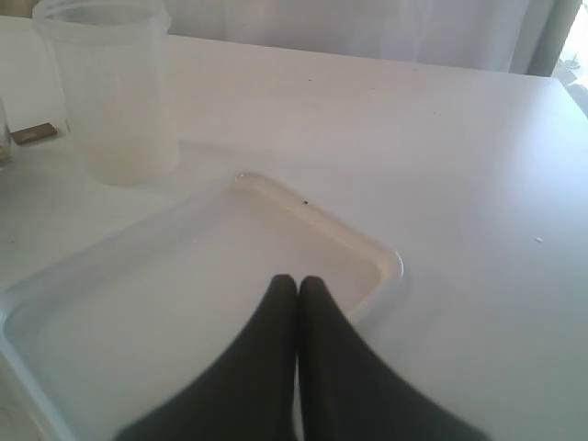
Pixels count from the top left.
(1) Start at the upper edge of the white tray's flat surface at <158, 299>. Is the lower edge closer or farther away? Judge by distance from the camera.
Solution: Closer
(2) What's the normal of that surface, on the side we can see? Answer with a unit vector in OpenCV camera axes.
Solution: (0.05, -0.78, -0.63)
